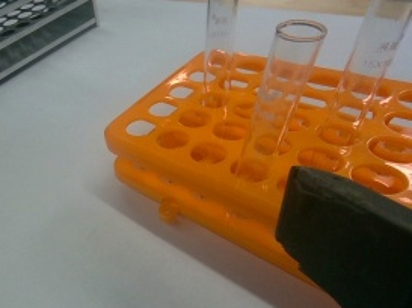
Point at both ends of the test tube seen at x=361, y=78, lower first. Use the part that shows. x=335, y=145 and x=394, y=0
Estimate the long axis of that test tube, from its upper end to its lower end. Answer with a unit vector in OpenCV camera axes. x=0.02, y=0.69, z=0.72
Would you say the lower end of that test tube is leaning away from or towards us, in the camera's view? away
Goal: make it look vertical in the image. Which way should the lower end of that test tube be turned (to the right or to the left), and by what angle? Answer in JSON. {"turn": "right", "degrees": 22}
